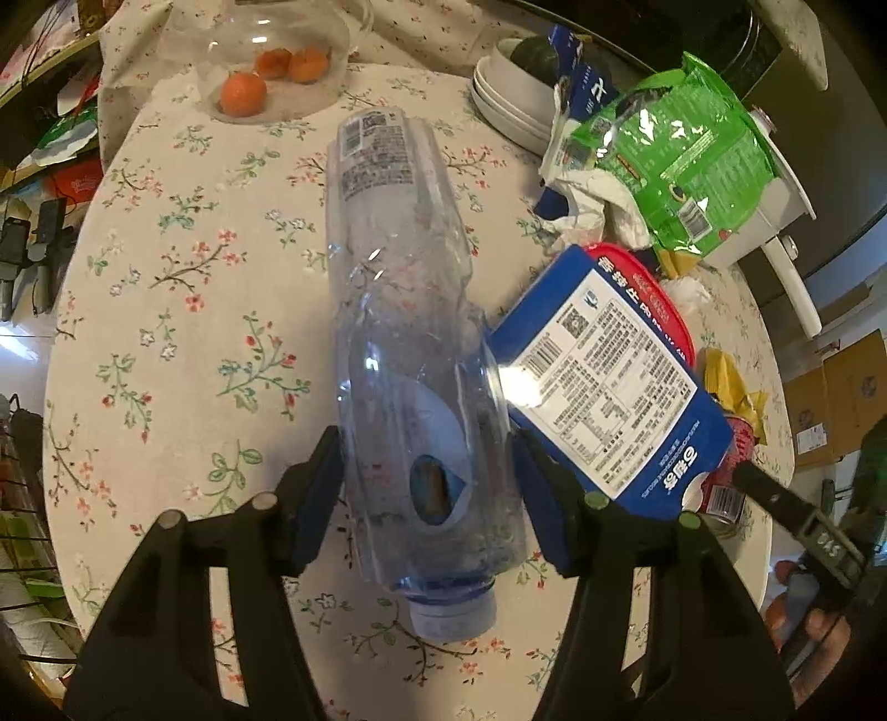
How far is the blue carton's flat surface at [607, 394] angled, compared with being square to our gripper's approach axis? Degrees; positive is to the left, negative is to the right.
3

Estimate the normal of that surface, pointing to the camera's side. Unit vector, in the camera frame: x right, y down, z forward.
(0.00, -0.05, -1.00)

